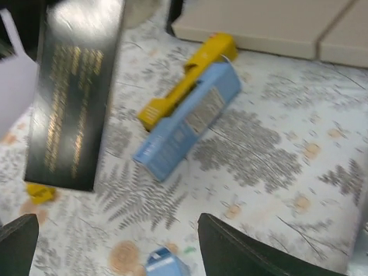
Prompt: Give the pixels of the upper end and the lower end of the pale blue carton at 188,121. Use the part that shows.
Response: 234,67 and 146,170

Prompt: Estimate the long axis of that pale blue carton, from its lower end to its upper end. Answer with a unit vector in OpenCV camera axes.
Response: x=0.62, y=-0.74, z=0.27

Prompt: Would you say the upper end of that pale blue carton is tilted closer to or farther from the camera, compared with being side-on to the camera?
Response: Farther from the camera.

